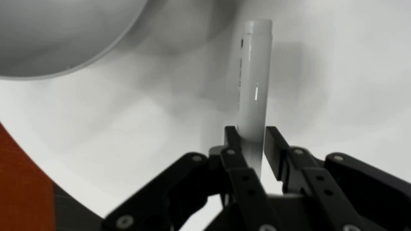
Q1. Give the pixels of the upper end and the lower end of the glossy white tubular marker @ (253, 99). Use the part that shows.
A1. (258, 19) and (249, 175)

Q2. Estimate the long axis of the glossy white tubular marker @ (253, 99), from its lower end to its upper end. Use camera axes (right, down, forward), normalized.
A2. (0.02, -0.98, -0.21)

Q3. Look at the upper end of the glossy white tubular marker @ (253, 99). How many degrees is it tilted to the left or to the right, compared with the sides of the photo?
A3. 4° right.

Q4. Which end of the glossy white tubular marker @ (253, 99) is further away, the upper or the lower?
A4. Lower.

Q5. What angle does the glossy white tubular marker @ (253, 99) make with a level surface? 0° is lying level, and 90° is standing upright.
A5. 14°.

